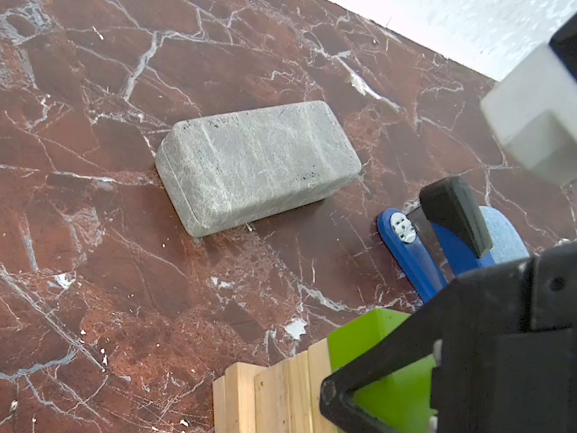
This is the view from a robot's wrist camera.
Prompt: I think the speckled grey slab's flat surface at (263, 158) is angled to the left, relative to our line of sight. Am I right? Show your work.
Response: Normal (right, down, forward): (0.61, -0.52, -0.60)
Result: No

